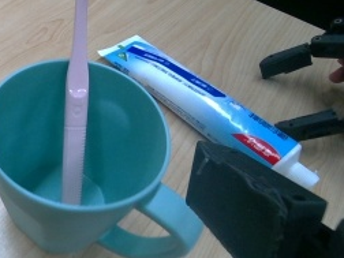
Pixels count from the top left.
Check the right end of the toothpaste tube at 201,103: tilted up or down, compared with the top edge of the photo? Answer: Down.
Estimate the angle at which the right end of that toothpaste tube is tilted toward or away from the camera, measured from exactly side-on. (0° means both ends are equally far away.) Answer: Toward the camera by 17 deg.
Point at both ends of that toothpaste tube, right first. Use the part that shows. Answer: 315,183 and 107,38
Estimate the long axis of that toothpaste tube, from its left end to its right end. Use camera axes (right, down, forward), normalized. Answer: [0.73, 0.62, -0.28]
